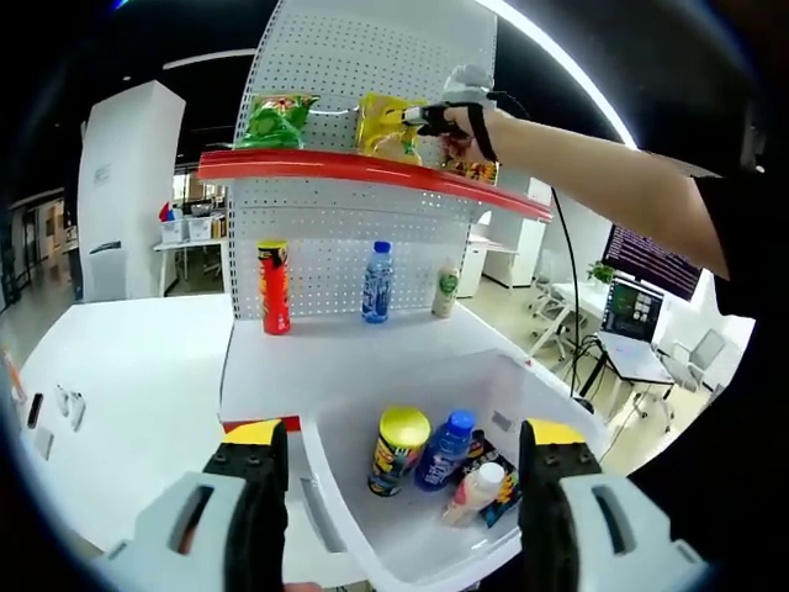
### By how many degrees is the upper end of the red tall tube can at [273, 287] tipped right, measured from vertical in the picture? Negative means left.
-3

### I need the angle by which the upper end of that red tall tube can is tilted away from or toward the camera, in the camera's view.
toward the camera by 21°

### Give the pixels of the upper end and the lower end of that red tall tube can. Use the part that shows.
[272, 240] and [278, 334]

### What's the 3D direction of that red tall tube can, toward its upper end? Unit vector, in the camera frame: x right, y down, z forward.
[0.11, -0.92, -0.37]

